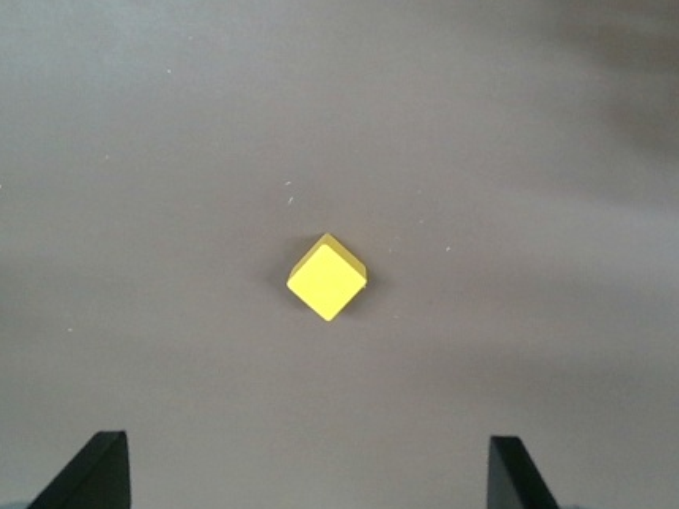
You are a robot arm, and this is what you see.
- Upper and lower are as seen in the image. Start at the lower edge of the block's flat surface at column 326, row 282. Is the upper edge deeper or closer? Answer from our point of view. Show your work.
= Normal (right, down, forward): [-0.02, 0.21, -0.98]
Result: closer
